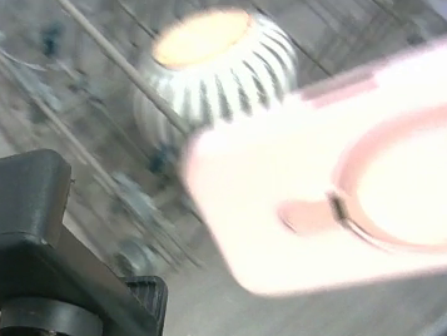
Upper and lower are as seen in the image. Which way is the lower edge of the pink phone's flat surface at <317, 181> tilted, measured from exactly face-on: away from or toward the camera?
Away
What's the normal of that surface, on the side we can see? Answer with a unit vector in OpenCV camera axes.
x=-0.16, y=0.45, z=-0.88
